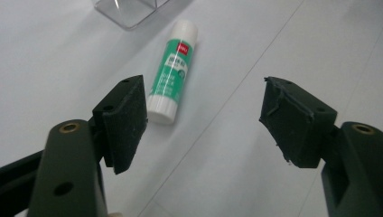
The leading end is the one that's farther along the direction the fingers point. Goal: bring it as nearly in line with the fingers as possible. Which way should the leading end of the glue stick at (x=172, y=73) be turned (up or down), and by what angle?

turn it down by 48 degrees

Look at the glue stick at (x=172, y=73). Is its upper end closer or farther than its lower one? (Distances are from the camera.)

farther

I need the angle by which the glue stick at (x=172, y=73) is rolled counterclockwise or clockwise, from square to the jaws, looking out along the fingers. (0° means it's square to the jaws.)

clockwise by 16 degrees

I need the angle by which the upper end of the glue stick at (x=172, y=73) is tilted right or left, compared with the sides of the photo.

right by 17 degrees

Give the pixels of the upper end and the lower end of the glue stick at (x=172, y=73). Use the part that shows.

(x=188, y=20) and (x=156, y=122)

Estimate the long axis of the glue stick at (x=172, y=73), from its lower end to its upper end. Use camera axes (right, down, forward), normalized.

x=0.21, y=-0.89, z=0.40

